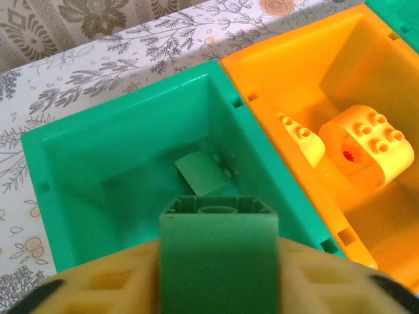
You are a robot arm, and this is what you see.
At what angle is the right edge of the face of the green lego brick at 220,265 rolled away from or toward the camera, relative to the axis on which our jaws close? Away from the camera by 2°
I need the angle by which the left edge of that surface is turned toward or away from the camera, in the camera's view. Toward the camera by 4°
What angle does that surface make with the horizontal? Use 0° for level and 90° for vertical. 25°
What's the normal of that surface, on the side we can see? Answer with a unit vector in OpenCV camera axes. (0.02, 0.04, -1.00)
